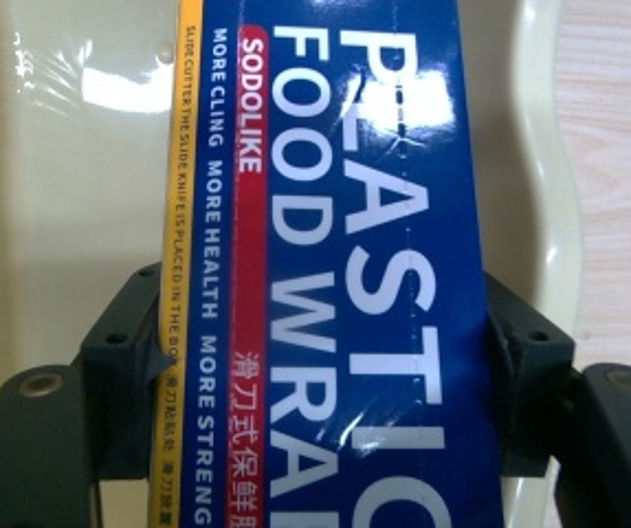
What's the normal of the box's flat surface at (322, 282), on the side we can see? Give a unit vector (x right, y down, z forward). (0.16, -0.19, -0.97)
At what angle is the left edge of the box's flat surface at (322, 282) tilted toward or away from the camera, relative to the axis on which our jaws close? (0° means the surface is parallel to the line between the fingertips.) Toward by 2 degrees
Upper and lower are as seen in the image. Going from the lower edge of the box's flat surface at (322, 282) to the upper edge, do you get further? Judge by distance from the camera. Yes
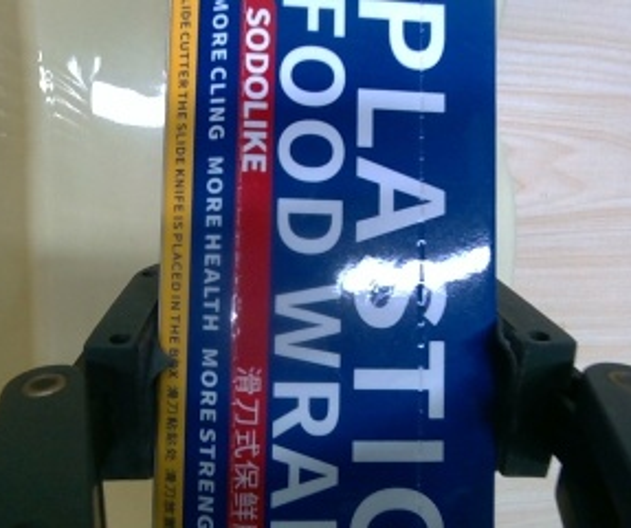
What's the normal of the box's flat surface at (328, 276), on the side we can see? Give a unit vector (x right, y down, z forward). (0.13, -0.06, -0.99)
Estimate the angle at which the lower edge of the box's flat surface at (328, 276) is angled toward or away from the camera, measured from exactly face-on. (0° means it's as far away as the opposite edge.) Toward by 2 degrees
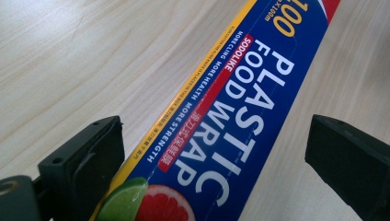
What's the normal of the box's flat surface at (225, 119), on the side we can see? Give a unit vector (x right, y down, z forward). (0.16, -0.31, -0.94)
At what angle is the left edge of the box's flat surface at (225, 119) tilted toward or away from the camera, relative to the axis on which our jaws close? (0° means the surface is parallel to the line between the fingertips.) Toward by 9 degrees
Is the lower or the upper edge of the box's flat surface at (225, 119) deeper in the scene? Upper
